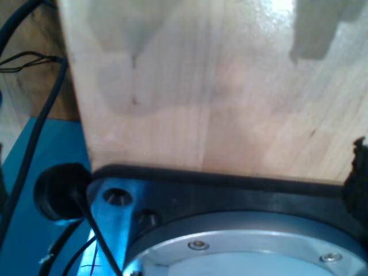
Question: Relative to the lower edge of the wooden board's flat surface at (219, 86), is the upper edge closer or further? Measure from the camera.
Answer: closer

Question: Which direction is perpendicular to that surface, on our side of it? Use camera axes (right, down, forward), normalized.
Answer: [-0.06, 0.70, -0.72]

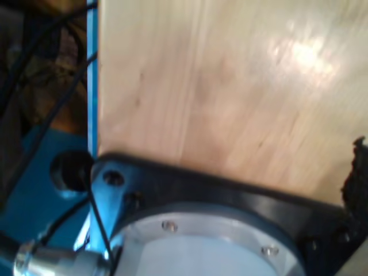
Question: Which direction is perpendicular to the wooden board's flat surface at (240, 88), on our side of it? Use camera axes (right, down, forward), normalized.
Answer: [-0.15, 0.61, -0.78]

